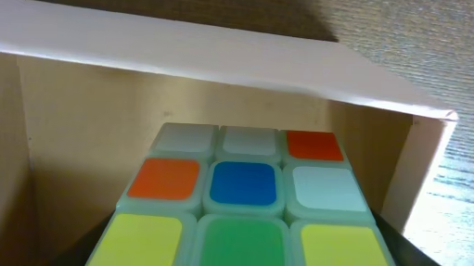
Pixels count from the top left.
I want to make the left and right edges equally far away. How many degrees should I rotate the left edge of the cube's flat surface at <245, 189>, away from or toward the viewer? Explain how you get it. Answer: Normal (right, down, forward): (0.02, -0.80, -0.60)
Result: turn it away from the viewer by 3°
